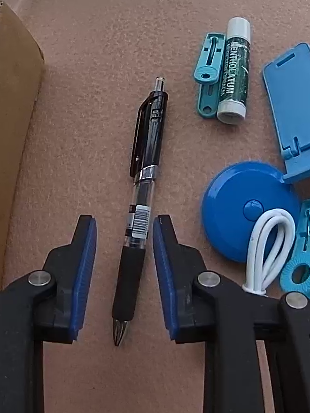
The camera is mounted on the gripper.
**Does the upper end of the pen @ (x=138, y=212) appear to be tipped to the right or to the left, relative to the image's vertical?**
Right.

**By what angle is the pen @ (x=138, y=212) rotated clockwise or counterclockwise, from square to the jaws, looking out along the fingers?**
10° CW.

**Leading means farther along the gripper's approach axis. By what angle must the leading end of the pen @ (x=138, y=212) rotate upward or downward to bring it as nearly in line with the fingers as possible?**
Turn it 58° down.

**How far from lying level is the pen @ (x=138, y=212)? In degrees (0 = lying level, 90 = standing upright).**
1°.

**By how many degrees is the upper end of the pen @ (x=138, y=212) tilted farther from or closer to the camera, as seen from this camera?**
6° farther.

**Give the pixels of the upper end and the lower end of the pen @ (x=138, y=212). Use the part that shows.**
(x=155, y=76) and (x=118, y=345)

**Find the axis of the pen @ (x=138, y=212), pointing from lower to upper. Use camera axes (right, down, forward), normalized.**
x=0.12, y=-0.99, z=0.11

